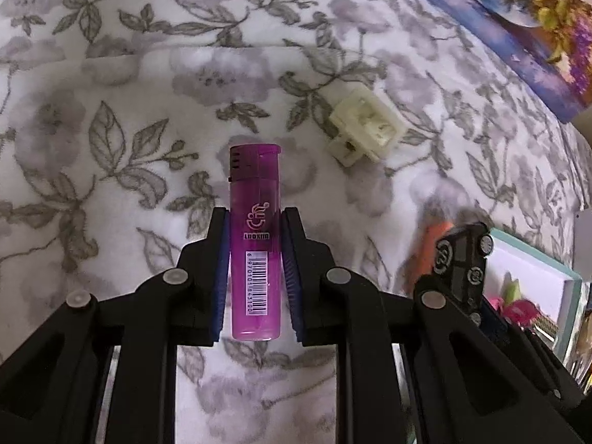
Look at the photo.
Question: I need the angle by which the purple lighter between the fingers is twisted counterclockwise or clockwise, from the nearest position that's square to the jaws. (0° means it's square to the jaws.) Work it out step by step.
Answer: Ends: upper x=253, y=143; lower x=257, y=340
Axis, lower to upper (right, down, forward): (-0.04, -1.00, -0.01)
Fingers: (-0.14, -0.51, 0.85)
Result: 2 degrees counterclockwise.

